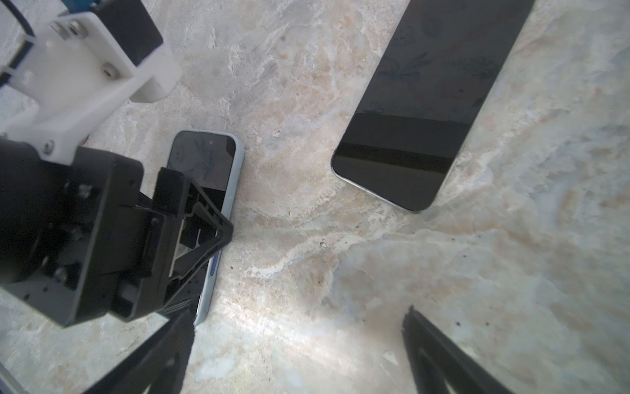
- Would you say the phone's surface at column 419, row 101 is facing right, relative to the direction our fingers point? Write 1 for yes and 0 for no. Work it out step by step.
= Normal (right, down, forward): (-0.27, -0.16, -0.95)
Fingers: (-0.08, -0.45, 0.89)
Result: 0
